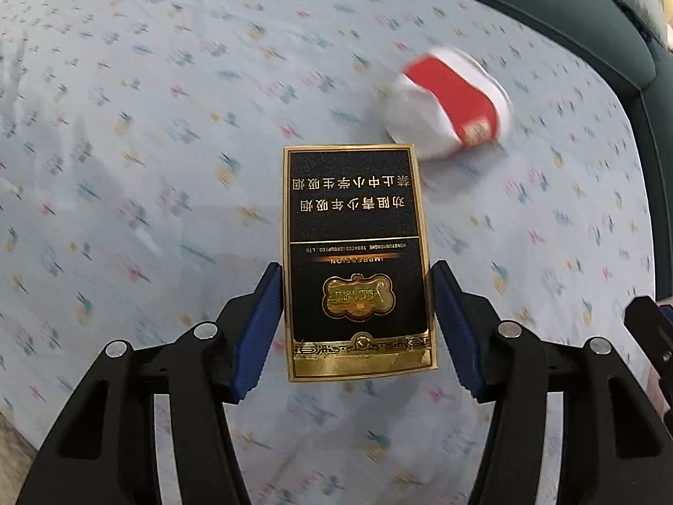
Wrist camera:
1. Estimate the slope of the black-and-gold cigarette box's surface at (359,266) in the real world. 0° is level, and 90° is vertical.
10 degrees
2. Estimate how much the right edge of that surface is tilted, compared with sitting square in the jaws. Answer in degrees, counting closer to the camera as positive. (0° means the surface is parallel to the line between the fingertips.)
-2
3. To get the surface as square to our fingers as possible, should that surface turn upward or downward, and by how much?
turn it 35 degrees down
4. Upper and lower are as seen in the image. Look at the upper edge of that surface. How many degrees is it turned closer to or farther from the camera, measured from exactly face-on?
5 degrees farther
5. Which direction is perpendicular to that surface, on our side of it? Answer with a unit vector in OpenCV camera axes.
x=-0.01, y=-0.13, z=-0.99
